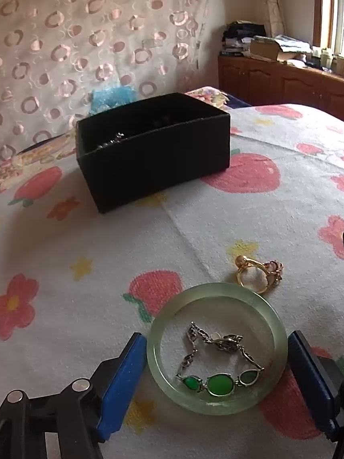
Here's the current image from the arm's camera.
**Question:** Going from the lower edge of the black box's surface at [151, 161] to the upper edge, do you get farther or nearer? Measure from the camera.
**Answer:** Nearer

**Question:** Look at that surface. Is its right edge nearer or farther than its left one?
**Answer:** Farther

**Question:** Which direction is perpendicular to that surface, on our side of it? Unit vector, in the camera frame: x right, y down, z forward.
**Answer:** [0.37, 0.61, -0.70]

